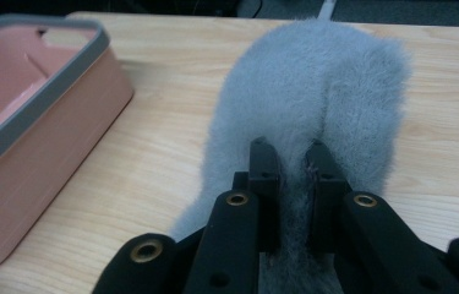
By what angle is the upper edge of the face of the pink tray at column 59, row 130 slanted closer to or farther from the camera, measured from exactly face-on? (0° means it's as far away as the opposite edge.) 16° closer to the camera
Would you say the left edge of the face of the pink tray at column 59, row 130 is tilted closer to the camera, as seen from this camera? yes
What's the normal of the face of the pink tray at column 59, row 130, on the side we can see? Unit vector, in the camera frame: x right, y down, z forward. [0.94, 0.23, -0.27]
